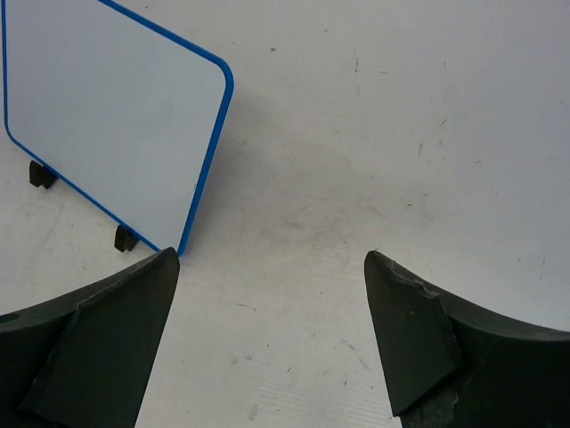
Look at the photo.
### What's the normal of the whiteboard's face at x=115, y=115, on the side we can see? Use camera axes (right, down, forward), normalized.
[-0.44, 0.30, -0.85]

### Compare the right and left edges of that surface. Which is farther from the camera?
the left edge

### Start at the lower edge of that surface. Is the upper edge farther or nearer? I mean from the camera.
nearer

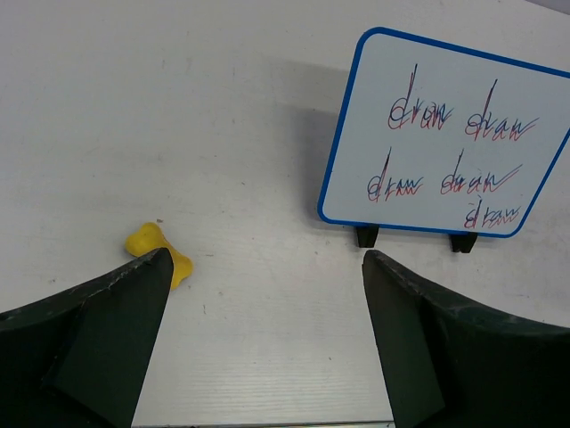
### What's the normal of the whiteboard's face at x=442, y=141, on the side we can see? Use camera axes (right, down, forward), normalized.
[0.20, 0.43, -0.88]

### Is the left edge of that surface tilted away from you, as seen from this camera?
no

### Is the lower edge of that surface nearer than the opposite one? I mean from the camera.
no

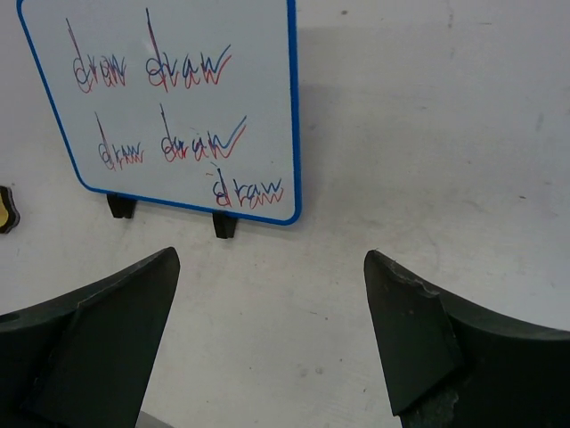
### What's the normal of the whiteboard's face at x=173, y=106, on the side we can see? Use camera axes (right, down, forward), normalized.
[-0.39, 0.45, -0.80]

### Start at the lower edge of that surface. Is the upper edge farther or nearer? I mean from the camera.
nearer

